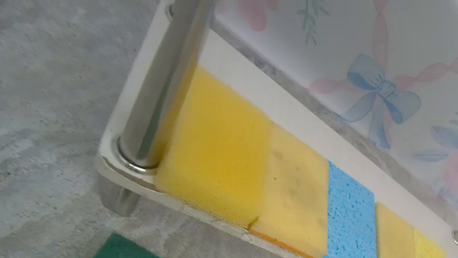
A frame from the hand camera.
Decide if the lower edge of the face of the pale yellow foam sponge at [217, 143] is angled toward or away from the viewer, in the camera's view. toward
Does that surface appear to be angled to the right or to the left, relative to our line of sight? right
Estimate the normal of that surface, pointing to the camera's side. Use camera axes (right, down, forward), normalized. (0.48, -0.59, -0.65)
